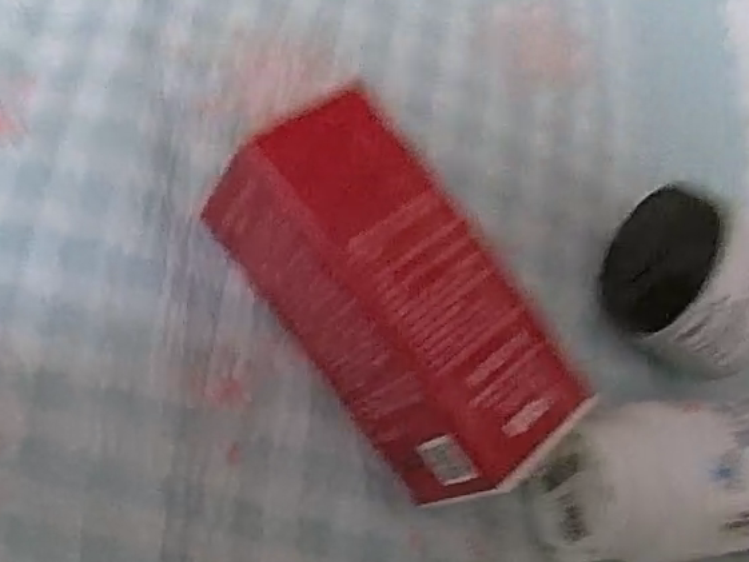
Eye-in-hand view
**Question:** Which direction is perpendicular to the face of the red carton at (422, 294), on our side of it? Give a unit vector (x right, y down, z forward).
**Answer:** x=0.36, y=-0.30, z=-0.88

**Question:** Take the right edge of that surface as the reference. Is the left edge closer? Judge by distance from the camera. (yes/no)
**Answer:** Yes

